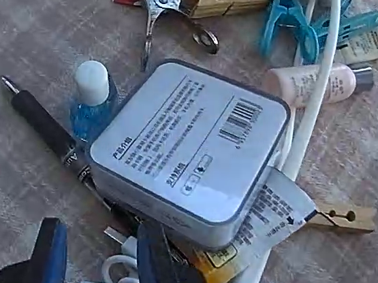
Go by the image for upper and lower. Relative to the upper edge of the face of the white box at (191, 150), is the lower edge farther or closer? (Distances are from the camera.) closer
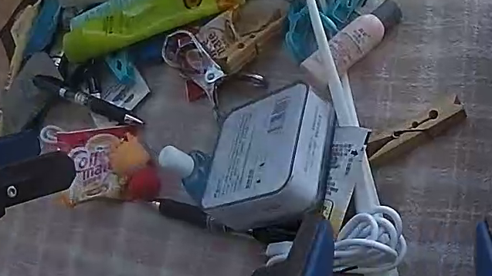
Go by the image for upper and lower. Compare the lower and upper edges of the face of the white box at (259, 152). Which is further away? upper
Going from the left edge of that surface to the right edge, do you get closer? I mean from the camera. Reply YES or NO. YES
